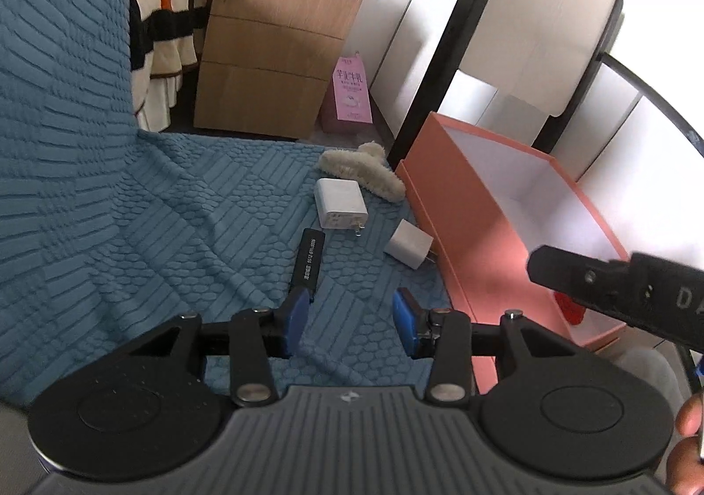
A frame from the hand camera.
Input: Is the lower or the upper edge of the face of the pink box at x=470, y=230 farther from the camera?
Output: The upper edge
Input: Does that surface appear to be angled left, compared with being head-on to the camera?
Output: Yes
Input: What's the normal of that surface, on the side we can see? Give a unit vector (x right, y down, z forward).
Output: x=-0.91, y=-0.09, z=-0.40
